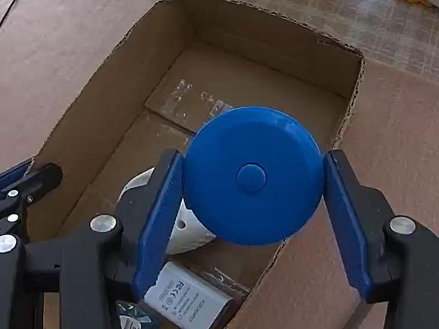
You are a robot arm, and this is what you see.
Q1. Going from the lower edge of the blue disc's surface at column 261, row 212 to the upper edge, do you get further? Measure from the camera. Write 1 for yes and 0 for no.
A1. 0

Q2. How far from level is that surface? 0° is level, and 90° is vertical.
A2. 26 degrees.

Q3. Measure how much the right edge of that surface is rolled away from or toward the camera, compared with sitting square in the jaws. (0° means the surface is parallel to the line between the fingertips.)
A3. 6 degrees toward.

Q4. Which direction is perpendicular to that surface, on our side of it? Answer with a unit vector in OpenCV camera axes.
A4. x=-0.18, y=0.14, z=-0.97

